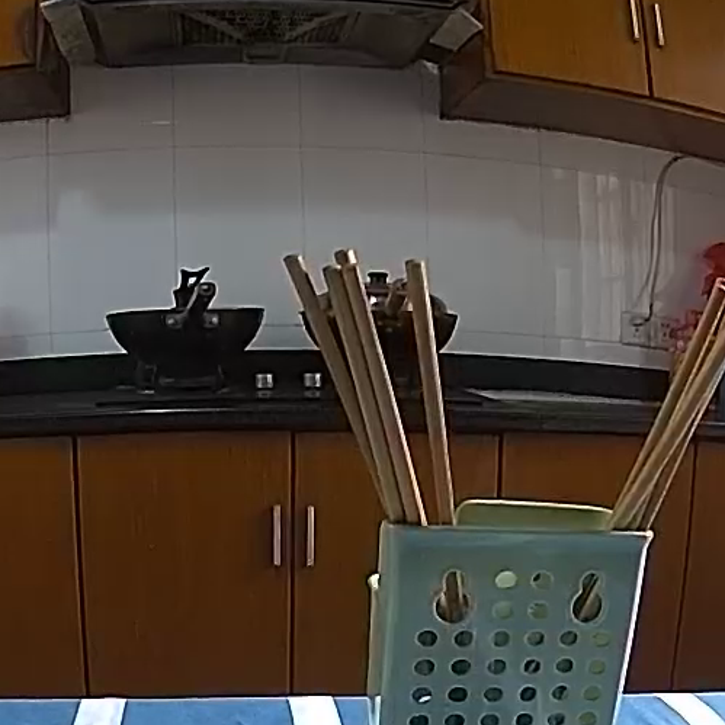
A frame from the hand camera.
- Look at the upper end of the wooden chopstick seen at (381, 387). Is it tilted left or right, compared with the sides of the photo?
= Left.
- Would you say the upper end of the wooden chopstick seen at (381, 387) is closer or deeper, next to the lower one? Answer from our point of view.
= Closer.
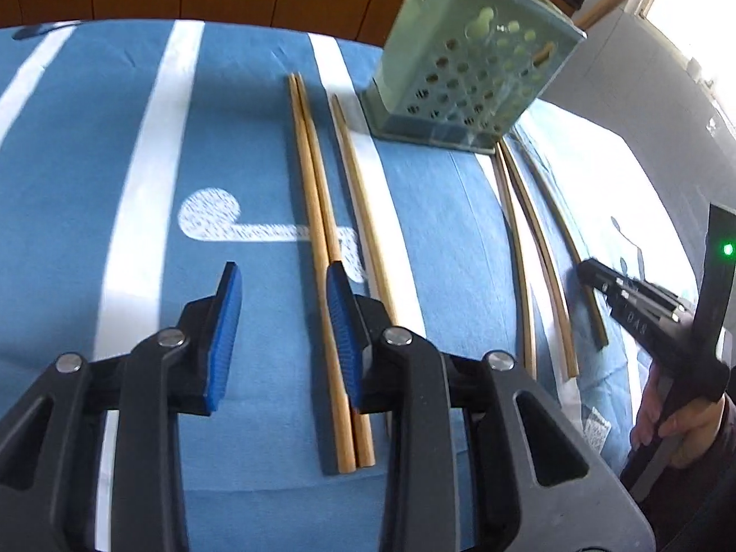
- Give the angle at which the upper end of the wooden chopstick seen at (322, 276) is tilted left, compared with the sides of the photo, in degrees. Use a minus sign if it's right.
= 8
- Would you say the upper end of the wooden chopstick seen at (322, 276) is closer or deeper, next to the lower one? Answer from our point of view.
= Deeper.
